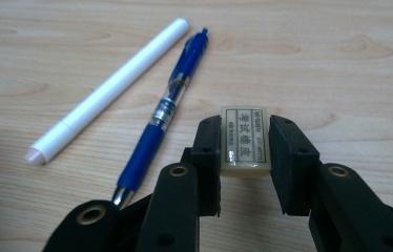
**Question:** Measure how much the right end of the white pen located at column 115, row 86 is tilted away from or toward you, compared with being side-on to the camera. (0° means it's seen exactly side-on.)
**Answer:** Away by 14 deg.

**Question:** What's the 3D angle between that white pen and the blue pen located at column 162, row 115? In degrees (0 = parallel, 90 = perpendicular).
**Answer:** 19 deg.

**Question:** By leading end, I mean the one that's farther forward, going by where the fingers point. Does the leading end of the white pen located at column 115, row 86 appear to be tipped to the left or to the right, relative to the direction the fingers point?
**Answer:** Right.

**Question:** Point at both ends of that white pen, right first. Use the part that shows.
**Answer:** column 186, row 20 and column 32, row 163

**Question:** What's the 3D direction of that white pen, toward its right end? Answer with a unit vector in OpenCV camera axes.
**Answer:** [0.60, -0.74, 0.31]

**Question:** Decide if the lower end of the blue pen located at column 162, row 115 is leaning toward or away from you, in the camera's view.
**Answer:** Toward.

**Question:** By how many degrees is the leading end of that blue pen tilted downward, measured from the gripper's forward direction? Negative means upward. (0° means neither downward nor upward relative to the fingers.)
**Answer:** -43

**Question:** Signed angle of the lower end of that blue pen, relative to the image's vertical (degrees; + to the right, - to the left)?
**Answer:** -26

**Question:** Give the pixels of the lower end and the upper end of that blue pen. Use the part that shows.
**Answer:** column 118, row 207 and column 204, row 28

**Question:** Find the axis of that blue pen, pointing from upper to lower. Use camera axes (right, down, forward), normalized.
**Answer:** [-0.32, 0.84, -0.44]

